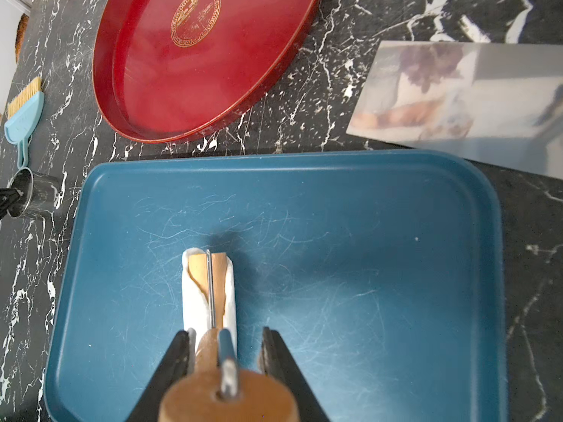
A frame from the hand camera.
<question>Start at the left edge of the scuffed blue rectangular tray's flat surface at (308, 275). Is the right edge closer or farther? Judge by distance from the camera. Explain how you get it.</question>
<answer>Normal (right, down, forward): x=-0.29, y=-0.15, z=-0.95
Result: Closer</answer>
